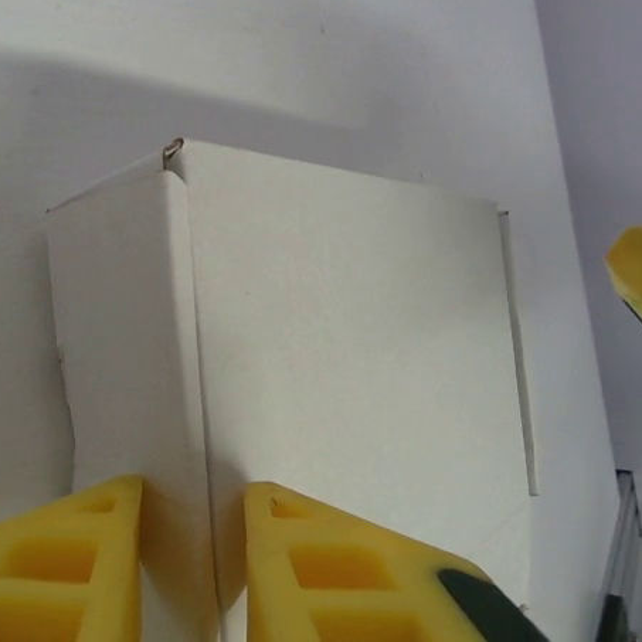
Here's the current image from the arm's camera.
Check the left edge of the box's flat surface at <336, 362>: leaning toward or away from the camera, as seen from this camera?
toward
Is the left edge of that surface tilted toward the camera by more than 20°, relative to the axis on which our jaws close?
yep
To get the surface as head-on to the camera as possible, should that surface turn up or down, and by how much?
0°
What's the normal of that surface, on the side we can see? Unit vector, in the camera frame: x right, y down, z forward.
x=0.81, y=-0.05, z=-0.58
